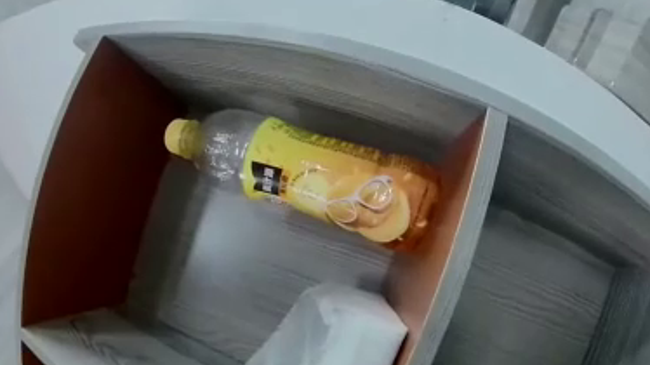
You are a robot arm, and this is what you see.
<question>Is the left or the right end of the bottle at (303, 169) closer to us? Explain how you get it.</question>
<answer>Ends: left (166, 128); right (431, 217)
Axis, right to left (right, down, forward): (-0.93, -0.32, 0.20)
Result: Right</answer>
